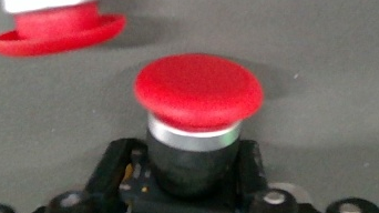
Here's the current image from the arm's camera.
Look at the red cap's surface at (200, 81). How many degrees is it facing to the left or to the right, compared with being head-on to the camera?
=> To the right by 6 degrees.
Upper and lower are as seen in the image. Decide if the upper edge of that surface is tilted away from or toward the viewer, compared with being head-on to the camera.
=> Away from the viewer.
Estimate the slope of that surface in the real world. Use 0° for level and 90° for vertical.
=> 82 degrees.
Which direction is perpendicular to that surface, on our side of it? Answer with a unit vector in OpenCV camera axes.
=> x=0.04, y=-0.84, z=-0.55
